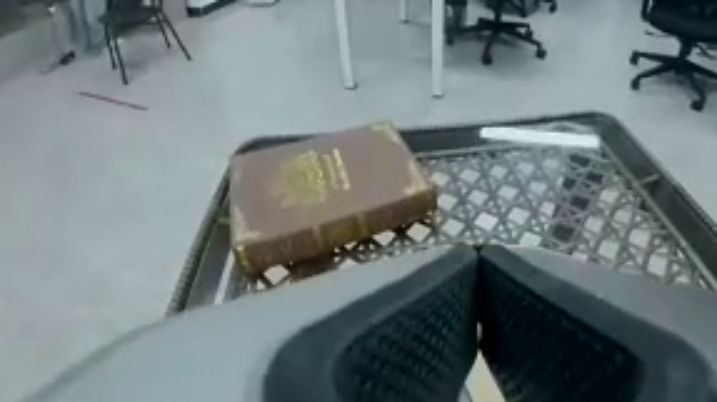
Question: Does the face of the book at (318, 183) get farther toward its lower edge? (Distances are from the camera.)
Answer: no

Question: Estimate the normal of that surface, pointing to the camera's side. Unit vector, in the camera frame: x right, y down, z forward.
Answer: x=-0.11, y=-0.68, z=-0.73

